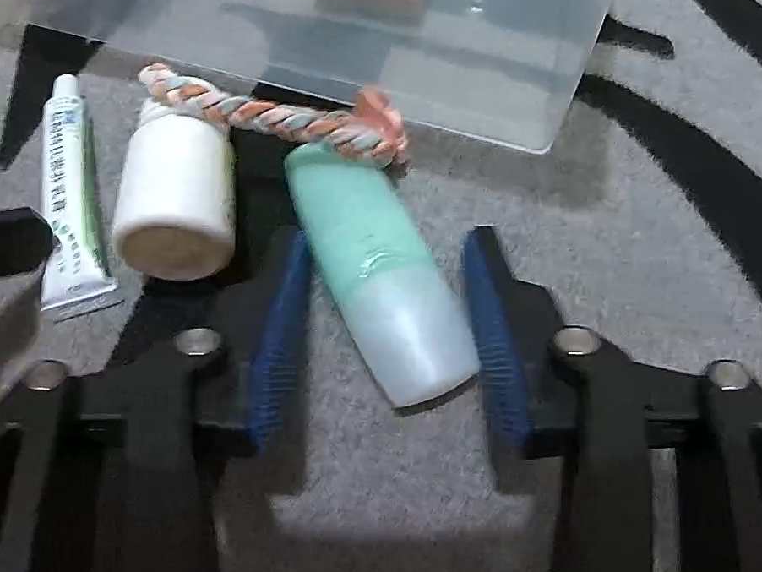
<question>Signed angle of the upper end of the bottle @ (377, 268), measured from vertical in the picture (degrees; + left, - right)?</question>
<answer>27</answer>
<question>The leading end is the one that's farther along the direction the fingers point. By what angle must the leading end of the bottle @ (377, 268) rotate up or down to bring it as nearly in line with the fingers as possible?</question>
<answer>turn it down by 36 degrees</answer>
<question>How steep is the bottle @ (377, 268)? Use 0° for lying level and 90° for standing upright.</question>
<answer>3 degrees</answer>
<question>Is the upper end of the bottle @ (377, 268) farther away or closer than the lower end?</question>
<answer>farther away</answer>
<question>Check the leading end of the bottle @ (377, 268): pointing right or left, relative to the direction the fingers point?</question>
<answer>left</answer>
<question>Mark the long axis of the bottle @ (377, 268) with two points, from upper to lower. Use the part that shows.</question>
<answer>(313, 140) and (443, 394)</answer>
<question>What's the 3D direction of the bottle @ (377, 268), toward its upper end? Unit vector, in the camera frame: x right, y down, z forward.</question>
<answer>(-0.43, -0.85, 0.31)</answer>
